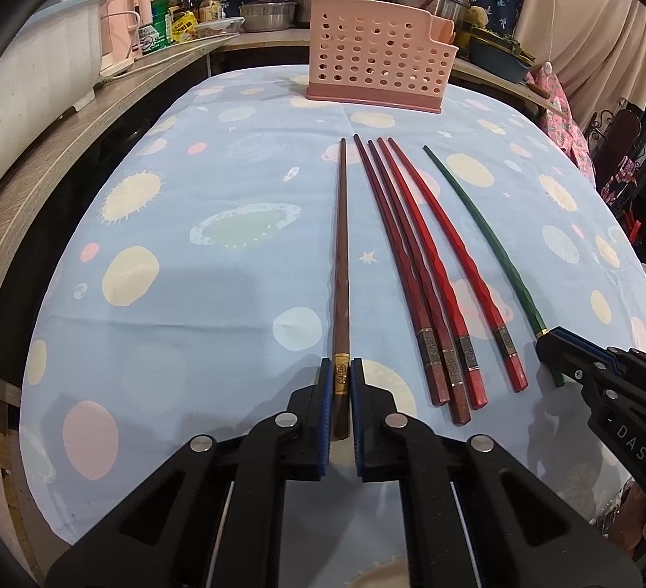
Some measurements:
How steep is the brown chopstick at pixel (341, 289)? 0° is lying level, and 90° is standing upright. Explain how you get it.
Ends: lower (340, 440); upper (342, 138)
Axis, upper to lower (right, down, forward): (-0.04, 0.86, -0.51)
Up: (0.03, -0.50, -0.87)
Result: 1°
